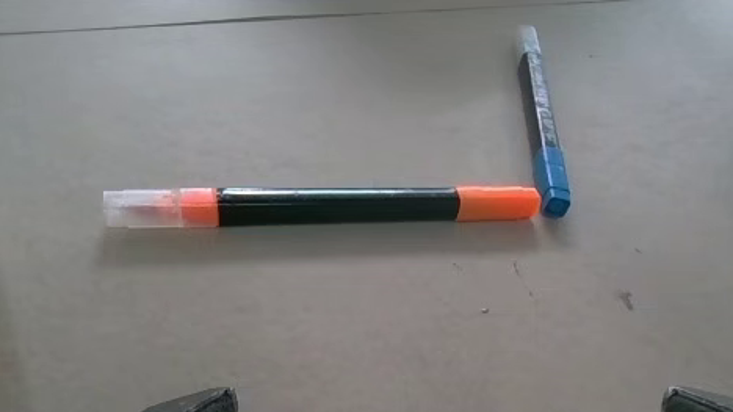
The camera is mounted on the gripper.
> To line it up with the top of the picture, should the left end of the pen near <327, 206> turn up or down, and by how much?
Turn it 1 degree up.
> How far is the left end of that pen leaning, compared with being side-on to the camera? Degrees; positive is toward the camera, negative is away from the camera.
11
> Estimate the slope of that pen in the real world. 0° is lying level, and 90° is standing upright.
2 degrees.
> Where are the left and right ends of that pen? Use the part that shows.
<103, 210> and <539, 203>
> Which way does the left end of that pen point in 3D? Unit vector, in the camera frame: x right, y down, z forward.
(-0.97, 0.02, -0.24)
